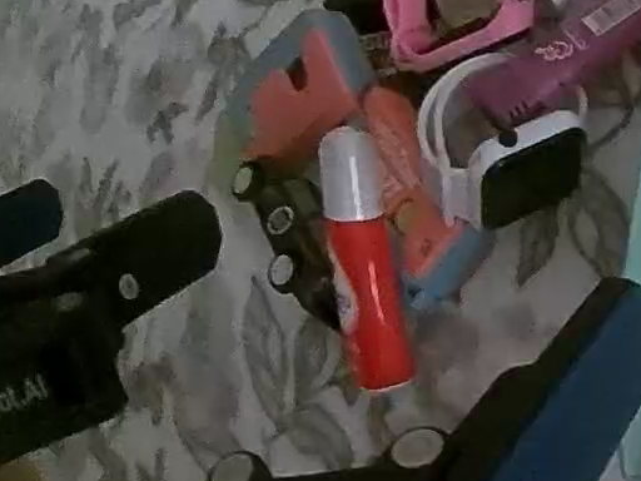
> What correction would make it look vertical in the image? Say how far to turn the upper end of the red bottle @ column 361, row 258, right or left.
turn it right by 9°
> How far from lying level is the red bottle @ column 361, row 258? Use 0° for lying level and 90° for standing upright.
30°
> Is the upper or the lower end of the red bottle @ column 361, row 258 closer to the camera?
the upper end
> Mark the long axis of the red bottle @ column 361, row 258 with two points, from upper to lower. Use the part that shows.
column 347, row 124 and column 388, row 390
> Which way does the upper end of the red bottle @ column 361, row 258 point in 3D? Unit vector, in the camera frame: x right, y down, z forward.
x=-0.12, y=-0.98, z=-0.16
